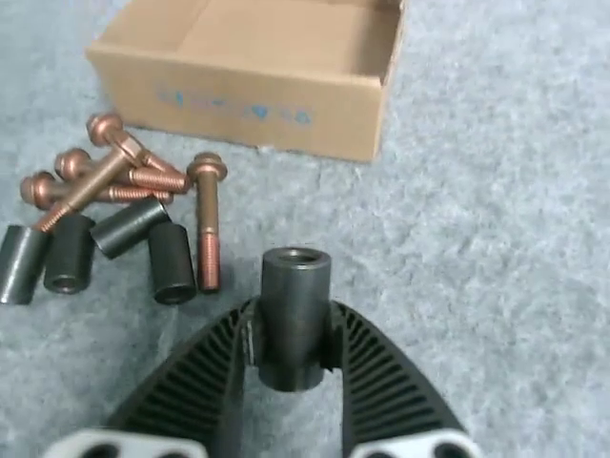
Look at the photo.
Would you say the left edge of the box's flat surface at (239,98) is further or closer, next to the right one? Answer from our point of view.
further
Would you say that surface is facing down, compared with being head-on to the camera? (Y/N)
Y
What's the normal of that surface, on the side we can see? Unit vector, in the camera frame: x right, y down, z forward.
(-0.26, 0.82, -0.51)
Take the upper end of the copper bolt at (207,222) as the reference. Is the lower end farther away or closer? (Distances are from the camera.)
closer
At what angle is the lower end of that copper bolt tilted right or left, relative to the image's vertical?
right by 1°
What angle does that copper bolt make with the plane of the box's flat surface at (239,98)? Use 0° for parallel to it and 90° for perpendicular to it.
68°
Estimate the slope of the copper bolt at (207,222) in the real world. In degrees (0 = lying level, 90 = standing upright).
4°
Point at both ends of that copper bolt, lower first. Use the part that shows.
(209,291) and (205,152)
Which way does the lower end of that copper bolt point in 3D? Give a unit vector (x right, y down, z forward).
(0.13, 0.87, -0.48)
